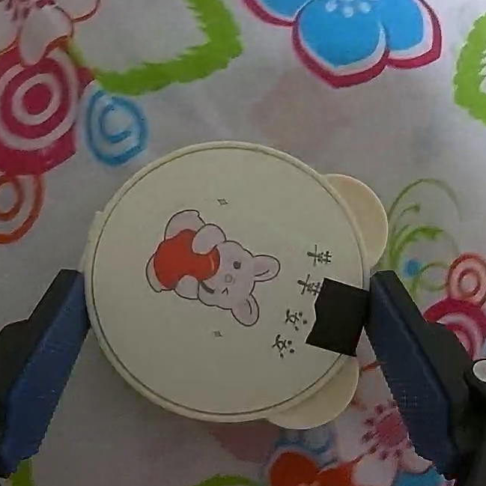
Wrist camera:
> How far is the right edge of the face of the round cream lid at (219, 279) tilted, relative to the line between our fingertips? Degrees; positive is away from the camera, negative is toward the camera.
-1
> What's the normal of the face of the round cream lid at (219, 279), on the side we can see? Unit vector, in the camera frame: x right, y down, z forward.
[0.01, -0.16, -0.99]
